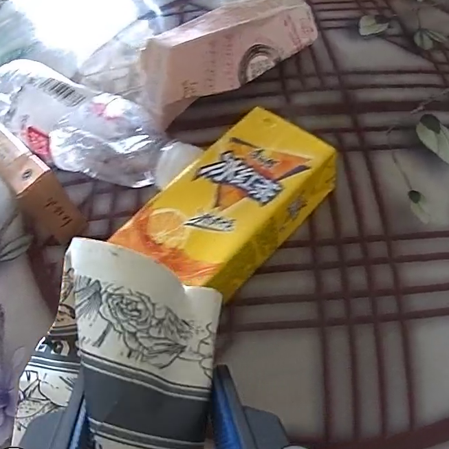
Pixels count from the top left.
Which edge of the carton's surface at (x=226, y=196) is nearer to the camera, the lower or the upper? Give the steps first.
Normal (right, down, forward): [-0.18, -0.51, -0.84]
Result: Lower
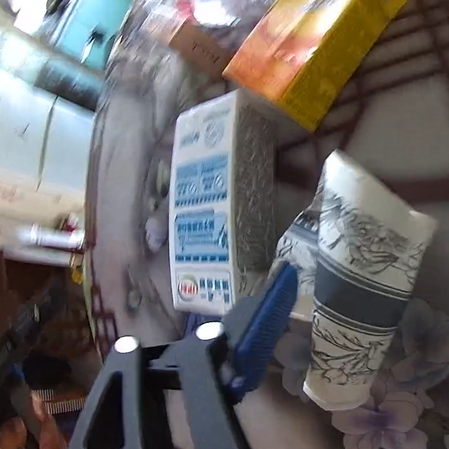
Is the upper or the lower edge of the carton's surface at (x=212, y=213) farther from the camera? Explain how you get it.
Normal (right, down, forward): [-0.69, -0.07, -0.72]
Result: Upper
